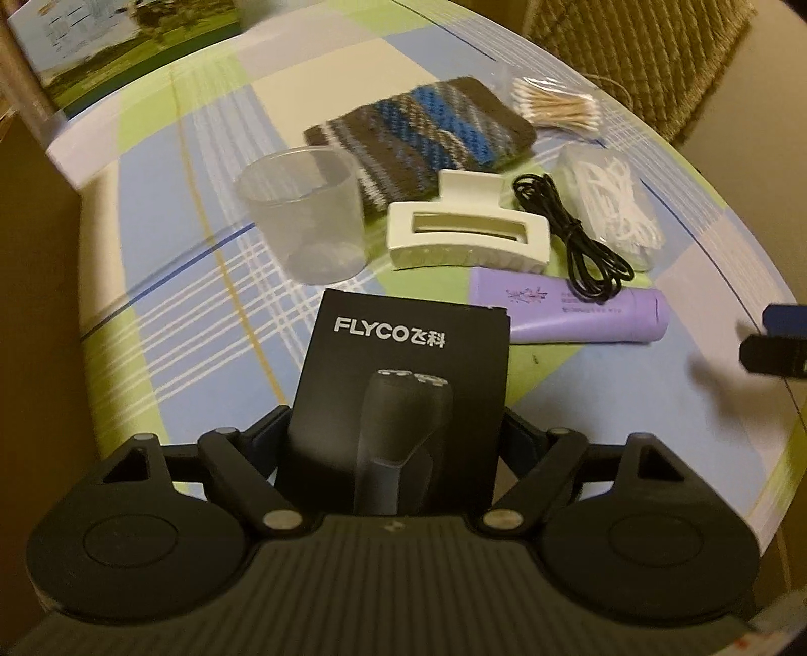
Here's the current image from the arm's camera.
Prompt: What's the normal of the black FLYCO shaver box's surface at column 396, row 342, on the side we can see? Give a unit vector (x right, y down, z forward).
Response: (0.00, -0.36, -0.93)

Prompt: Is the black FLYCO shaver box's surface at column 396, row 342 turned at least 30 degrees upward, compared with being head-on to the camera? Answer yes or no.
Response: No

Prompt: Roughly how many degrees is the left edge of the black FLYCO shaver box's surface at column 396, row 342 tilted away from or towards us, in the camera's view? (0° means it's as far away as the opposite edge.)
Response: 1 degree away

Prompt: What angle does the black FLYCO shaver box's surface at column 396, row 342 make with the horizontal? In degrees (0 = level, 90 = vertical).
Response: 1 degree

